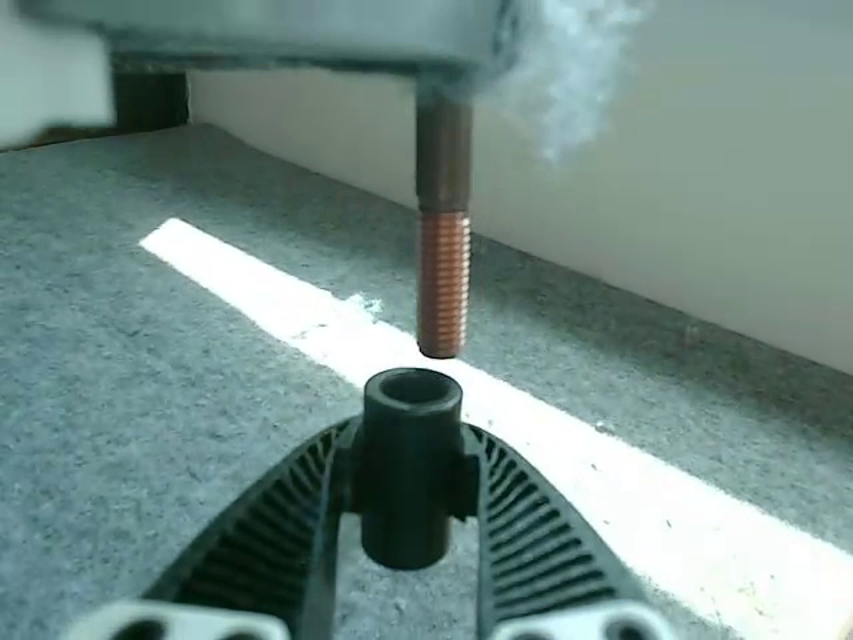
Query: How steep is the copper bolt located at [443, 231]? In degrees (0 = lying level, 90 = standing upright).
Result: 76 degrees
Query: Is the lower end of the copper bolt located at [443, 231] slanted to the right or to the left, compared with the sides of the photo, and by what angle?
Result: 0 degrees
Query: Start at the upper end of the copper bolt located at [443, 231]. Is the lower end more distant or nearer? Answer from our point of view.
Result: more distant
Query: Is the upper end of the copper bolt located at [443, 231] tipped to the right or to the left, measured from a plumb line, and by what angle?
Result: 7 degrees left
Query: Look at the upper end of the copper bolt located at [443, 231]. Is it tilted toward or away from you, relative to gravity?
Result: away
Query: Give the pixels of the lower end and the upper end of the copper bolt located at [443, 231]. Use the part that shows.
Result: [443, 358] and [444, 96]
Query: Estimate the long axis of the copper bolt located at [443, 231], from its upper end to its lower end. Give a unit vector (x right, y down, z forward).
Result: (0.01, 0.94, 0.34)
